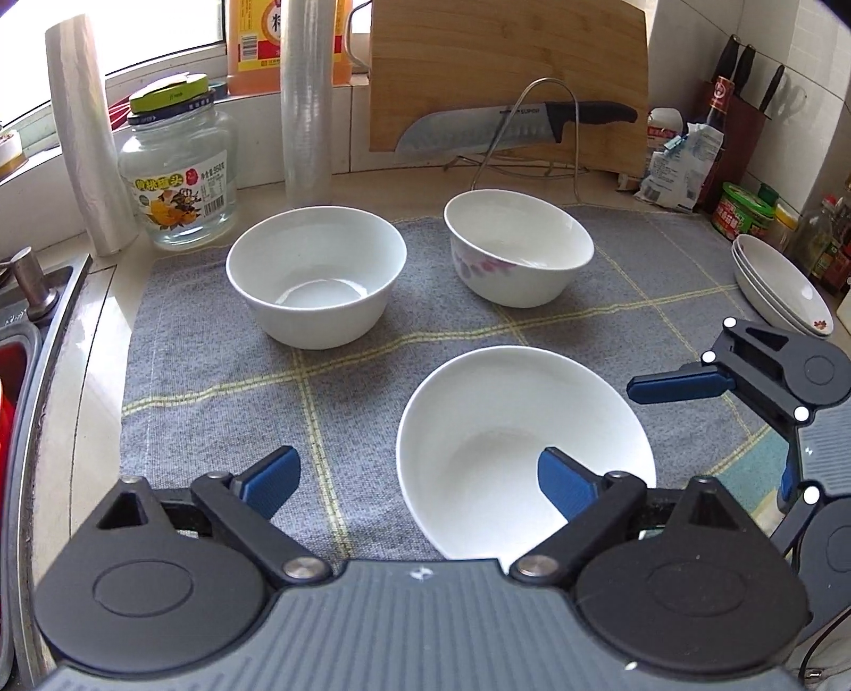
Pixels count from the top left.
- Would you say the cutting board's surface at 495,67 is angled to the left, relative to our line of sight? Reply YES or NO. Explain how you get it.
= Normal (right, down, forward): x=0.28, y=0.42, z=-0.86
Result: NO
